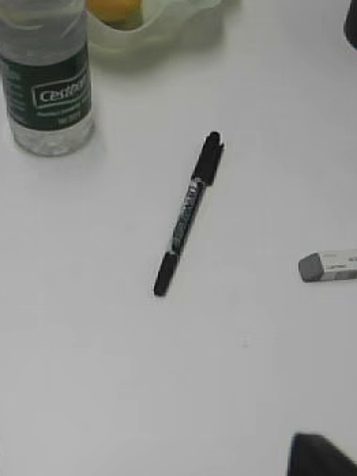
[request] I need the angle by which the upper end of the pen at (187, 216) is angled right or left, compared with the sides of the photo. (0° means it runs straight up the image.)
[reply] Right by 21 deg.
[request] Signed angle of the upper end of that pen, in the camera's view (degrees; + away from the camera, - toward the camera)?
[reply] 40
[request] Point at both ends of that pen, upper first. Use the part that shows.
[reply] (219, 133) and (156, 296)
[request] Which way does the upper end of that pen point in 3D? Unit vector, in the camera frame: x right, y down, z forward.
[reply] (0.28, -0.74, 0.61)
